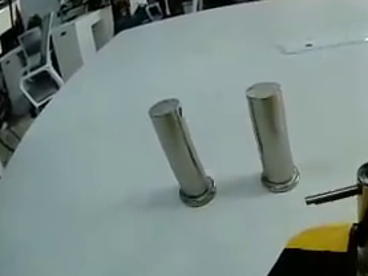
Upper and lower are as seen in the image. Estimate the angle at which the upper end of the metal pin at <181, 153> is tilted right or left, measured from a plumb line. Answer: 2 degrees right
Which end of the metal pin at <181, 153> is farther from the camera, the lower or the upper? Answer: The lower end
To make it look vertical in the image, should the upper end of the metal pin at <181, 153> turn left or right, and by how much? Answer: Turn it 21 degrees right
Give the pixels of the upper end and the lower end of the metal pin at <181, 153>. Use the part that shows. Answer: <163, 100> and <203, 204>
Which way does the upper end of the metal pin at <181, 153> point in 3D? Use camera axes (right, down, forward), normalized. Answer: [-0.30, -0.82, -0.48]
